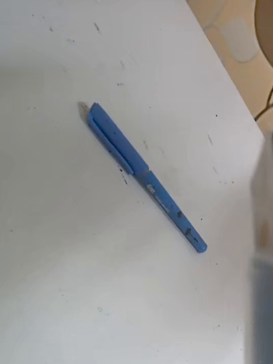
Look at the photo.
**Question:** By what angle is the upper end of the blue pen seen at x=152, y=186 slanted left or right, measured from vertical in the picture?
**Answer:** 40 degrees left

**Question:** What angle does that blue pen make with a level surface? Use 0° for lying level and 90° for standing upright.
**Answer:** 1 degree

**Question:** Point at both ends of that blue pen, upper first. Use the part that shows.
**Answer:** x=88, y=108 and x=205, y=250

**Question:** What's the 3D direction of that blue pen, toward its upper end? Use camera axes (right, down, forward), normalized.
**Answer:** x=-0.66, y=-0.75, z=0.01

